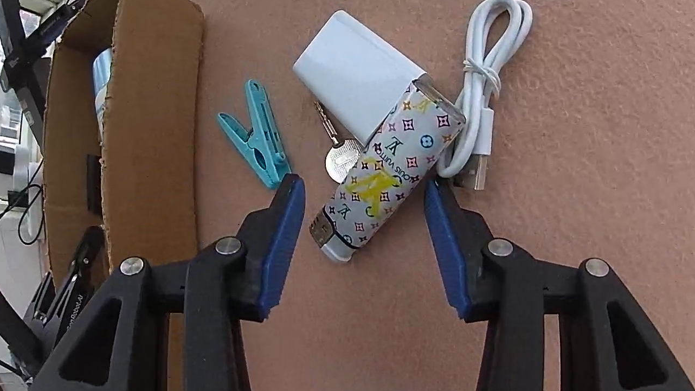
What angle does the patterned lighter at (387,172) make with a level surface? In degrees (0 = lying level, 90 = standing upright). 16°
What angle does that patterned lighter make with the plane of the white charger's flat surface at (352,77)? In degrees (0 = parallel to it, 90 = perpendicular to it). 16°
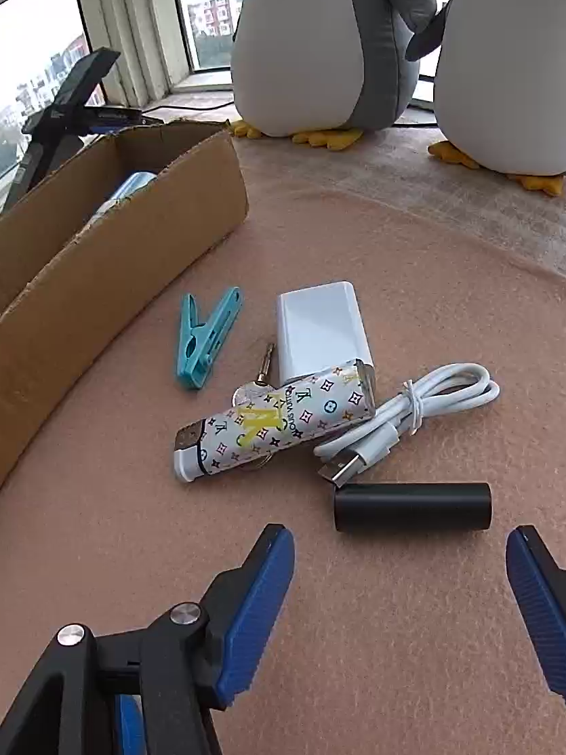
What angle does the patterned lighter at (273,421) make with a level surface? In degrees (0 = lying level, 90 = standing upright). 16°
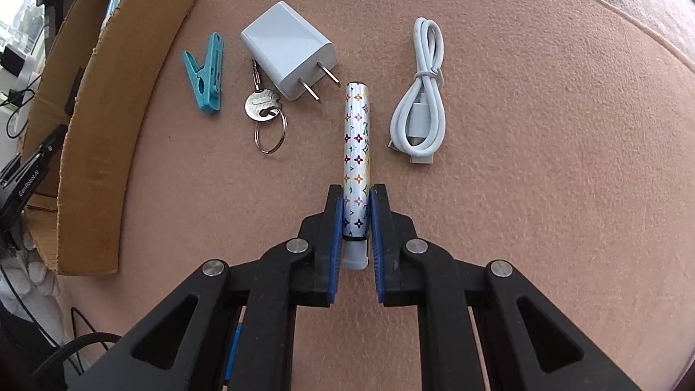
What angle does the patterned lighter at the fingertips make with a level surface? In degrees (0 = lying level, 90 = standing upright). 5°
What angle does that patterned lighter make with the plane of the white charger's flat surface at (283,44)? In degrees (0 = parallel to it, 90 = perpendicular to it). 5°
